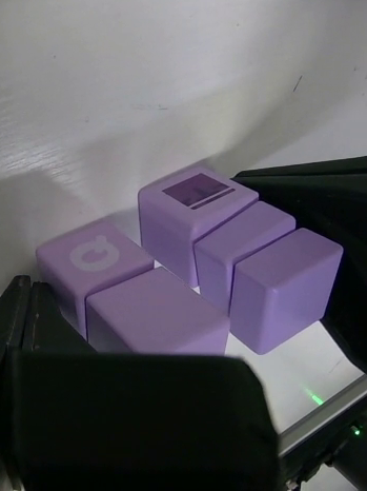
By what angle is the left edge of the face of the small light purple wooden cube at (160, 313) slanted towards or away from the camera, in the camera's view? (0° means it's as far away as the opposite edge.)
towards by 6°
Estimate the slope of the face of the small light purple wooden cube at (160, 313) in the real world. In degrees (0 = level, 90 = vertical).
85°
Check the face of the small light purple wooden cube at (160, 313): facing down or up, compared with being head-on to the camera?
up
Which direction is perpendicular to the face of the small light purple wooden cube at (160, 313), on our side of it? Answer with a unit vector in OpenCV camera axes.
[0.10, -0.76, -0.64]
